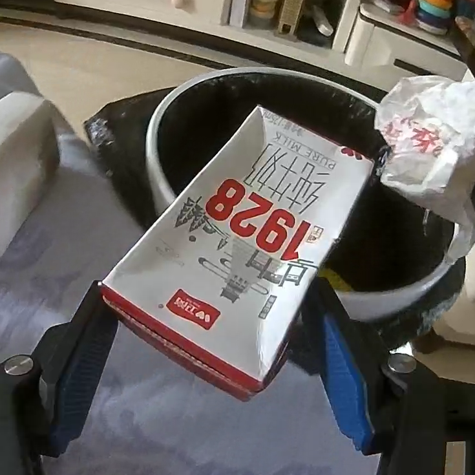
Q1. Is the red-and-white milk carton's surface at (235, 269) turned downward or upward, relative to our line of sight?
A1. up

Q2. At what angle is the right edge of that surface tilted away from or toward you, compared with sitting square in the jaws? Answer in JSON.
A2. {"direction": "away", "degrees": 3}

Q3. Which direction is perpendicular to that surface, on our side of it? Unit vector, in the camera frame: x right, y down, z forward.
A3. x=0.12, y=-0.52, z=-0.84

